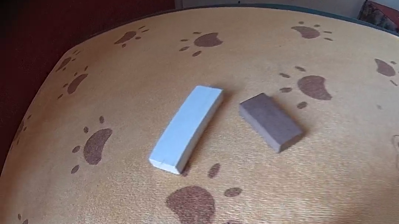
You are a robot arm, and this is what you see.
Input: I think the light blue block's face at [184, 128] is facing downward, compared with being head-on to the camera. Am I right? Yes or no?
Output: No.
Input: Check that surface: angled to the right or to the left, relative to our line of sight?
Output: To the left.
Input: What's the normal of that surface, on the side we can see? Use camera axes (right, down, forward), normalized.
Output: [-0.21, -0.66, -0.72]
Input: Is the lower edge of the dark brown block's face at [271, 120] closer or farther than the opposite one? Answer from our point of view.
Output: Closer.
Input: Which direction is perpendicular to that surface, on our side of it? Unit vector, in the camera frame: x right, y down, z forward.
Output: [-0.19, -0.65, -0.74]
